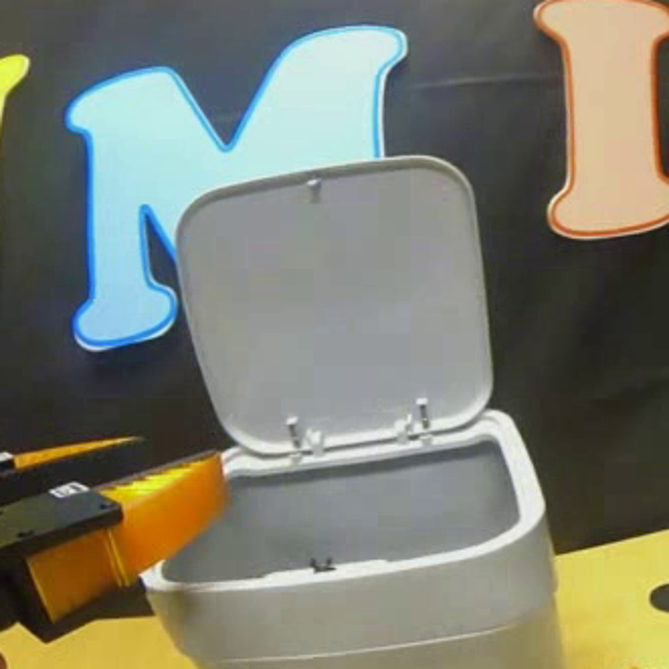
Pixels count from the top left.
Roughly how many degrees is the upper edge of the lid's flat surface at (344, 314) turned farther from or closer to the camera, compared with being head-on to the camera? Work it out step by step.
Normal (right, down, forward): (-0.14, 0.32, -0.94)
Result: 17° closer
